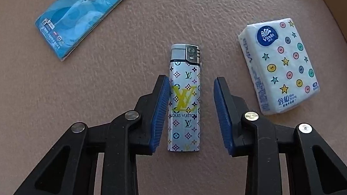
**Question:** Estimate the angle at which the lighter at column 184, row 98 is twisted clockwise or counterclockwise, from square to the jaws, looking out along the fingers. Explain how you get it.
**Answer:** Ends: upper column 184, row 43; lower column 185, row 151
Axis, lower to upper (right, down, forward): x=0.01, y=-0.99, z=0.11
Fingers: x=0.08, y=-0.58, z=0.81
Result: counterclockwise by 1°

